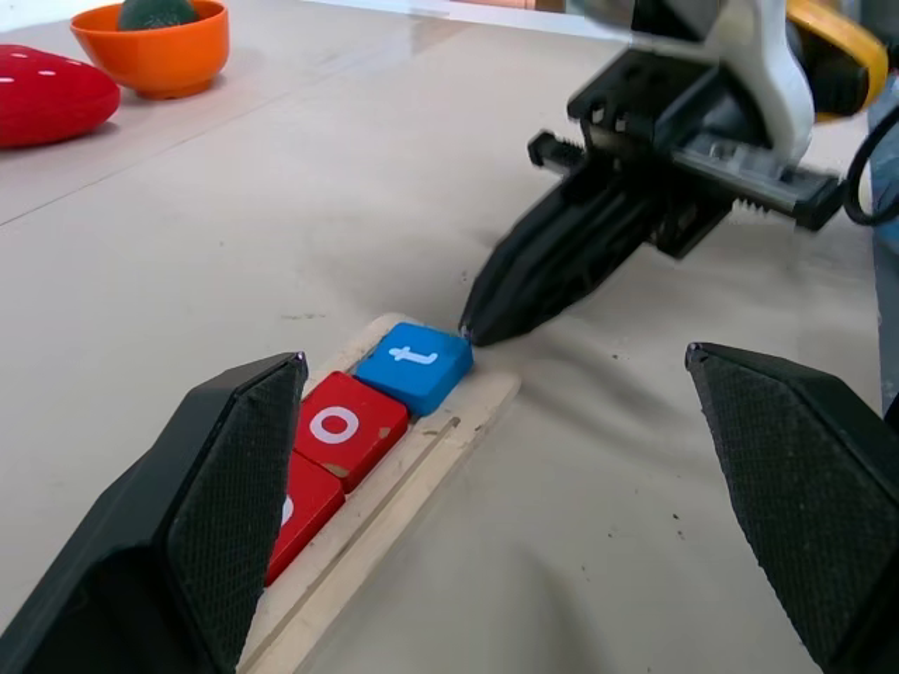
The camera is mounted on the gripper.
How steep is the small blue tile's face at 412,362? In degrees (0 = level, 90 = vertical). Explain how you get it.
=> Normal (right, down, forward): (-0.09, -0.75, -0.65)
Up: (0.00, -0.75, -0.66)
Result: 5 degrees
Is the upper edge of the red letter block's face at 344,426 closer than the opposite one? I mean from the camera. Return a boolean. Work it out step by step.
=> Normal (right, down, forward): (0.01, -0.76, -0.65)
Result: false
